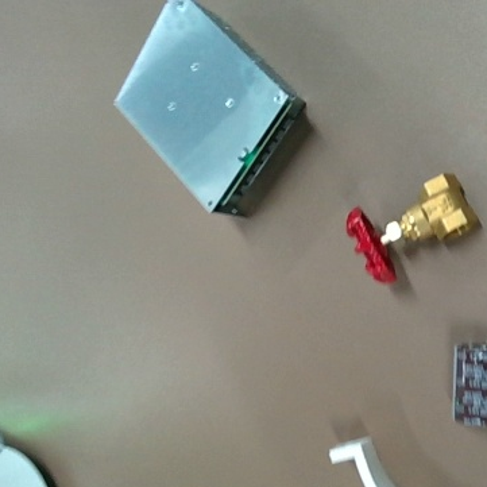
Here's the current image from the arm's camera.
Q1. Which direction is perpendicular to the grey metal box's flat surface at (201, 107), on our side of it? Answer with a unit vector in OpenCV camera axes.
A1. [-0.62, -0.04, -0.78]

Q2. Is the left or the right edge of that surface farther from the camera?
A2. the left edge

